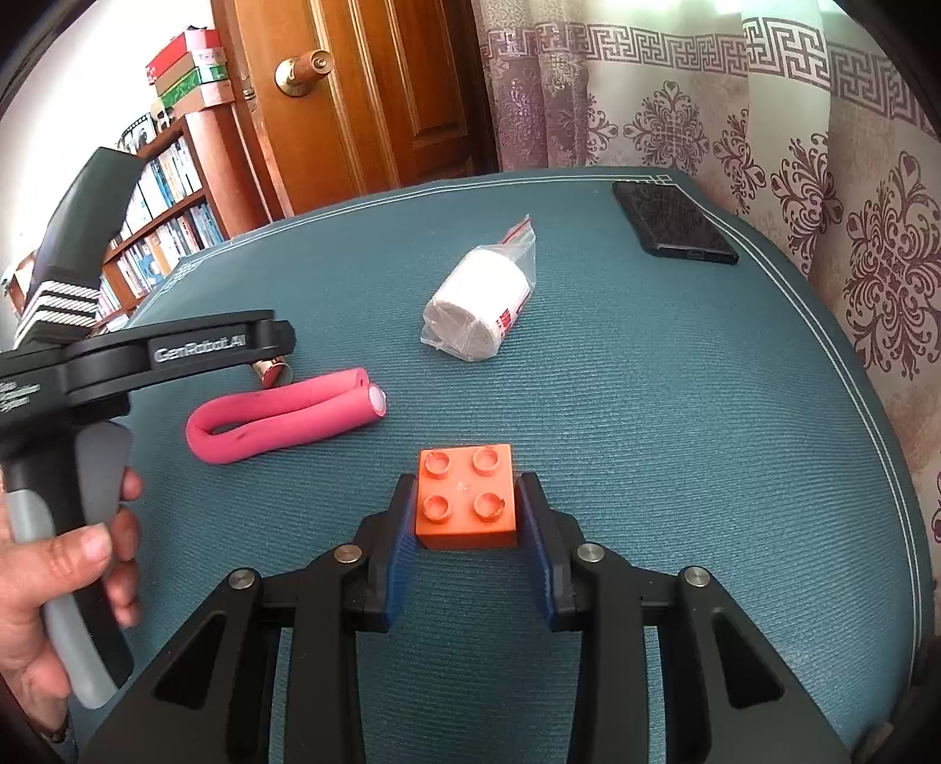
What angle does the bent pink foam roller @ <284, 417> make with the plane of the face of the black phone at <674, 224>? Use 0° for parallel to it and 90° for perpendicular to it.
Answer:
1°
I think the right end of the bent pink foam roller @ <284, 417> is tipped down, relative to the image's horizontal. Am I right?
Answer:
no
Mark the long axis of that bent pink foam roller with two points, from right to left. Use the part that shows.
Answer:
<384, 390> and <187, 444>
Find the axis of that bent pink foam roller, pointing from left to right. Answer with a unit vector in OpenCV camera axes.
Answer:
(0.97, -0.24, -0.01)
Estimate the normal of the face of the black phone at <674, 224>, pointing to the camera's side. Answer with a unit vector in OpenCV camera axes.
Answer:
(-0.16, -0.67, -0.73)
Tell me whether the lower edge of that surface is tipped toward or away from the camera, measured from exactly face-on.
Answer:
toward
